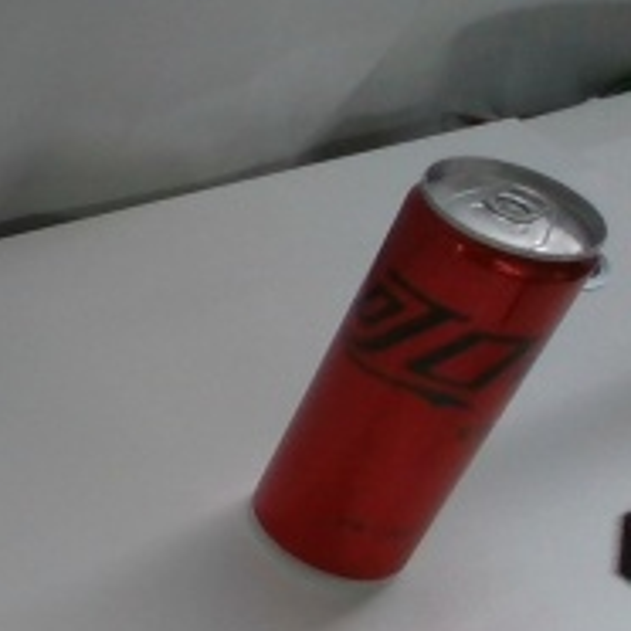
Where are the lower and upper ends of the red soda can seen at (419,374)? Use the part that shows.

(313,566) and (530,169)

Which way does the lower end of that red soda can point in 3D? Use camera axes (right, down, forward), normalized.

x=-0.39, y=0.88, z=0.27

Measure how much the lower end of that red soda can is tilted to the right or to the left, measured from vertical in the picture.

29 deg left

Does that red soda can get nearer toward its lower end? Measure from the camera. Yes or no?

No

